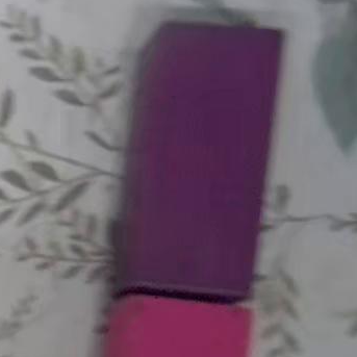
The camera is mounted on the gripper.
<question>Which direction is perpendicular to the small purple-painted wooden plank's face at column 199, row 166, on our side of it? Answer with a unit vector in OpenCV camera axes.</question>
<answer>[0.33, -0.33, -0.89]</answer>
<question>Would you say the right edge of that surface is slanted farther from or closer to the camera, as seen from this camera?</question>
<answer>farther</answer>
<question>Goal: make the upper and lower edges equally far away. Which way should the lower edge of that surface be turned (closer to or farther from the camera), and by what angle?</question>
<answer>turn it 21° farther from the camera</answer>
